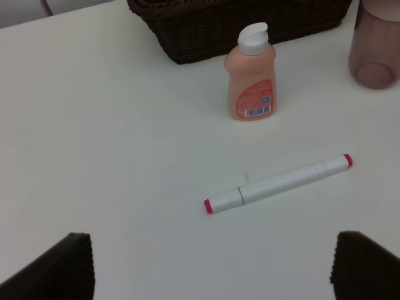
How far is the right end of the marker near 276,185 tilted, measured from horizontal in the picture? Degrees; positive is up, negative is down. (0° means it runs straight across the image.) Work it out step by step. Ends: right 352,160; left 205,208
Result: 18
